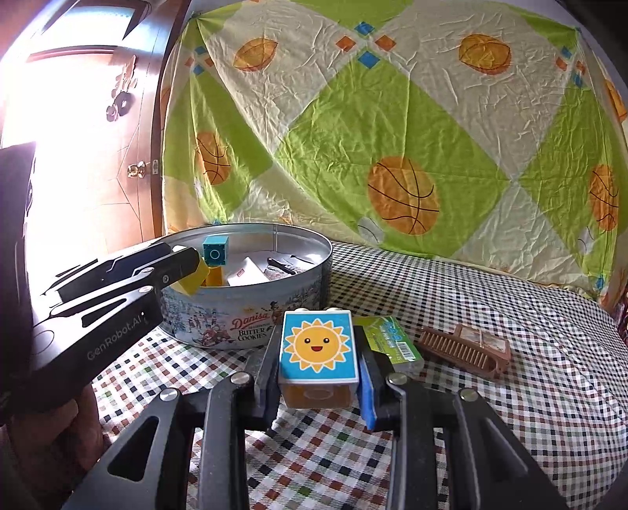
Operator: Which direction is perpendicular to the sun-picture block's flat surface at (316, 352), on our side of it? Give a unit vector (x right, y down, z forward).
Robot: [-0.03, -0.82, -0.57]
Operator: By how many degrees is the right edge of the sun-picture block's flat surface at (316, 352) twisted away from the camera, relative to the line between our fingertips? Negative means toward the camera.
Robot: -2
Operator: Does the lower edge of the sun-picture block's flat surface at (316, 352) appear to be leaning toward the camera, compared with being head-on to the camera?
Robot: Yes.
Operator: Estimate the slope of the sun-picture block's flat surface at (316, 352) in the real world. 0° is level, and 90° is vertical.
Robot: 16 degrees.
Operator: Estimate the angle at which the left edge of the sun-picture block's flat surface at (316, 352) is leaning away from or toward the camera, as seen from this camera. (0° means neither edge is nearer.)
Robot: Away from the camera by 2 degrees.
